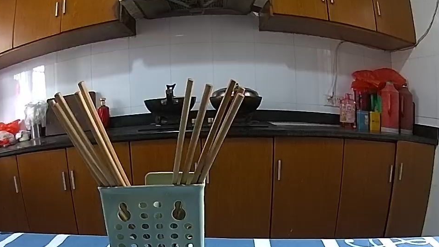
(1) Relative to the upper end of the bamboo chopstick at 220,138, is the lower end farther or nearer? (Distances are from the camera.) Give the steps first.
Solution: Ends: lower 198,183; upper 241,92
Axis, upper to lower (right, down, forward): x=-0.39, y=0.86, z=0.34
Result: Farther
